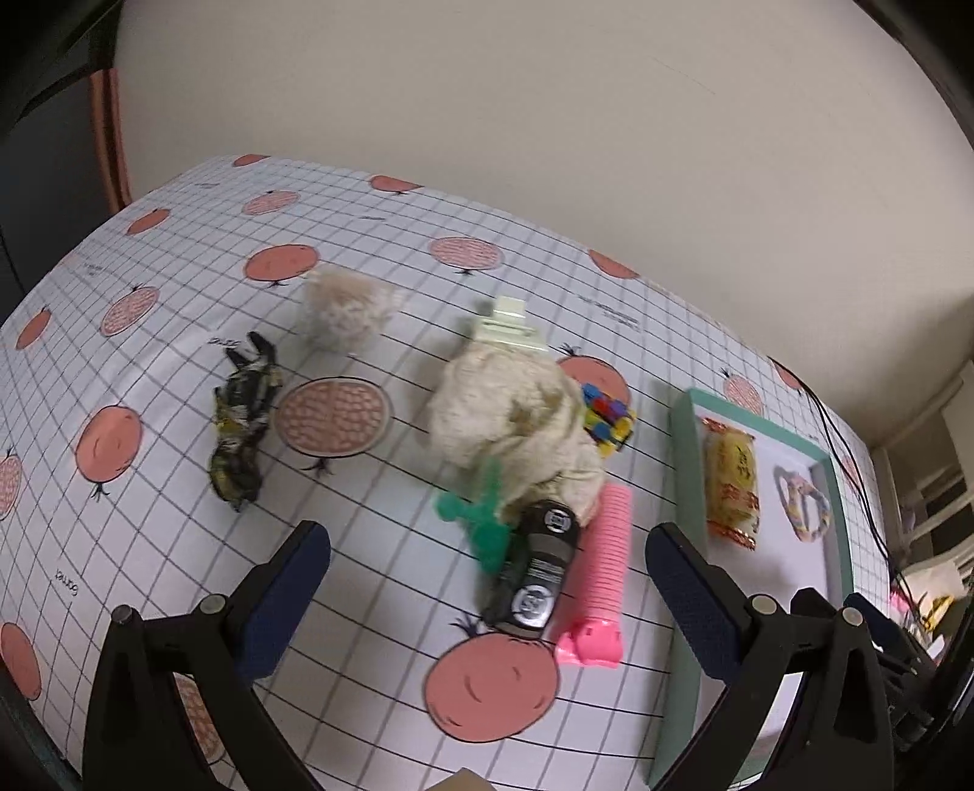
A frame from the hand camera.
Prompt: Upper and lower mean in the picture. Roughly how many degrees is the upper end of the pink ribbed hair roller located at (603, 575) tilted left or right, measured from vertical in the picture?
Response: right by 8°

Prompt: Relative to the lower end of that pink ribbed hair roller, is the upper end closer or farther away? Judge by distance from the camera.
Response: farther away

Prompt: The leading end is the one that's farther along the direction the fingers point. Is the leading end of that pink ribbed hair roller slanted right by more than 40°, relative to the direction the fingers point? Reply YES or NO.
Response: NO

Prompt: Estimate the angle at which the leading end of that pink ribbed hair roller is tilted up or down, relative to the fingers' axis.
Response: up by 36°

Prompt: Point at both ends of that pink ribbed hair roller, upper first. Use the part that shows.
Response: (613, 483) and (588, 666)

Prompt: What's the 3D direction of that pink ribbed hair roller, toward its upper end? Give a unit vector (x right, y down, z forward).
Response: (0.24, -0.72, 0.65)

